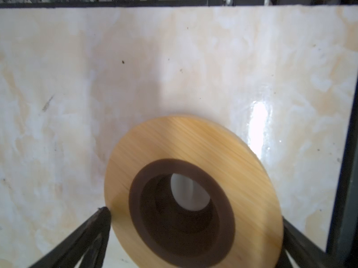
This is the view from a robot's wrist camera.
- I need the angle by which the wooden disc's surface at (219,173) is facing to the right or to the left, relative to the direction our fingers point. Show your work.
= Normal (right, down, forward): (-0.24, 0.17, -0.96)
Fingers: (0.02, -0.49, 0.87)
Result: to the left by 13 degrees
